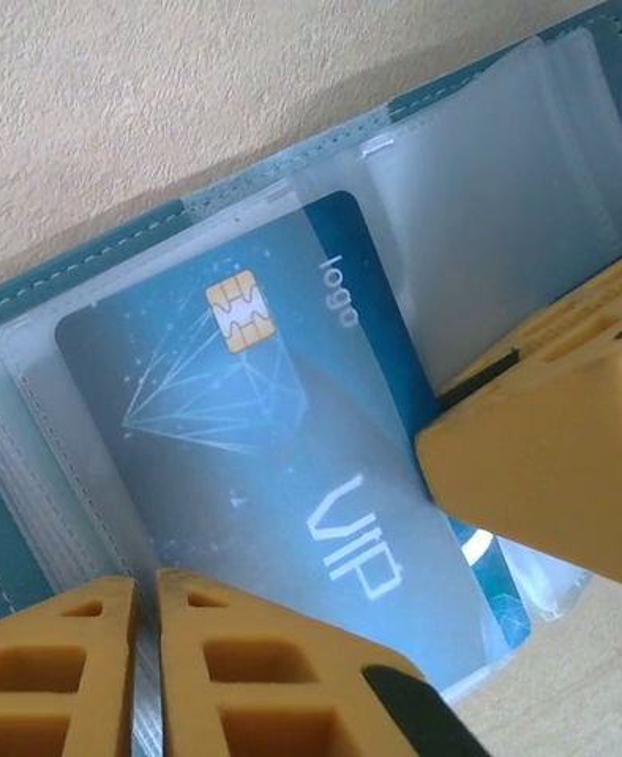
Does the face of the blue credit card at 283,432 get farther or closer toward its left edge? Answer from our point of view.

closer

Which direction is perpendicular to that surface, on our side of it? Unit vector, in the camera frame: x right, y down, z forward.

(0.47, 0.06, -0.88)

